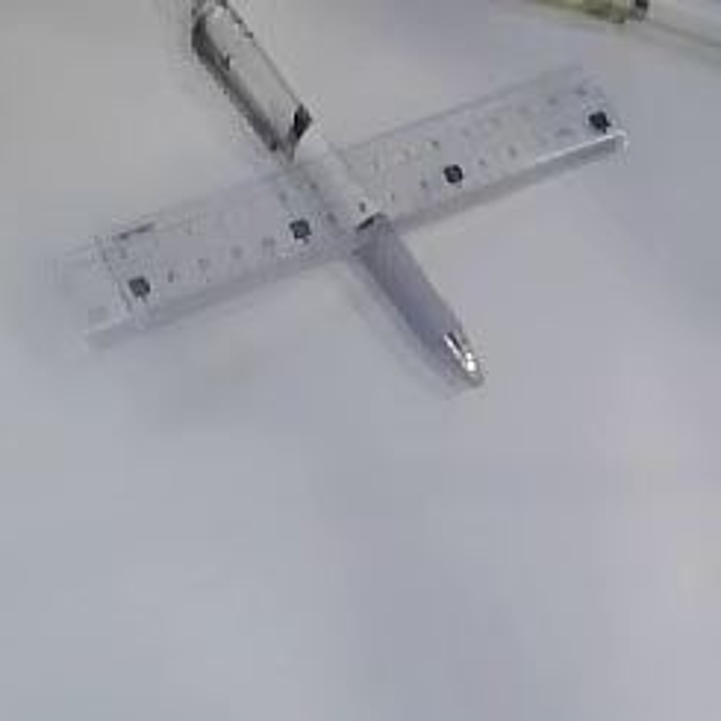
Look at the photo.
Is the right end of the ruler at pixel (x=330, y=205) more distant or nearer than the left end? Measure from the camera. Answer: more distant
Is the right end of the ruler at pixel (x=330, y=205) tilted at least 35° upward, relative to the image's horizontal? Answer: no
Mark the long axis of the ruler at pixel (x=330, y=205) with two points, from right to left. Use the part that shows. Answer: (x=616, y=98) and (x=69, y=302)
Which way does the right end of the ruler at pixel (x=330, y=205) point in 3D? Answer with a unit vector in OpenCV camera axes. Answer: [0.89, -0.32, 0.31]
